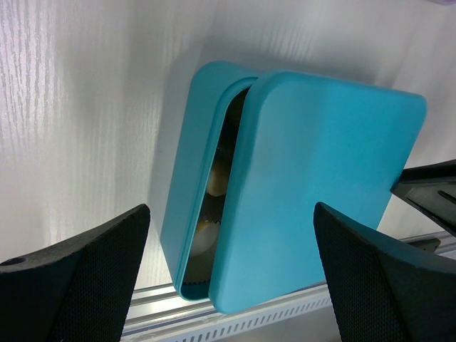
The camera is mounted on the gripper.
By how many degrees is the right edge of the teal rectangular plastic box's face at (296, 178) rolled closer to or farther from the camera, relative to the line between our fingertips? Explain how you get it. Normal (right, down, forward): (0.44, 0.43, -0.78)
Line between the fingertips: (1.00, -0.01, -0.02)
Result: farther by 27 deg
